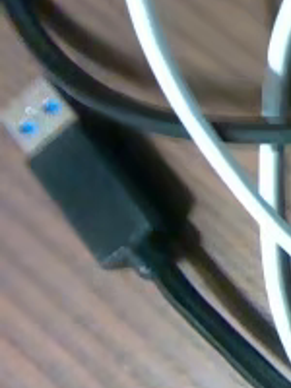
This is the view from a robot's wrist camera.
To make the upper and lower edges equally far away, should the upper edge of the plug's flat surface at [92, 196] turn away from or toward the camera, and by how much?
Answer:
turn it 1° toward the camera
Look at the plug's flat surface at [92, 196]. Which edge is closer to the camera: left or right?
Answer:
right
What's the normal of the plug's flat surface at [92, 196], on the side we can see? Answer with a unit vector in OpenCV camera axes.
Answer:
[-0.79, -0.01, -0.62]
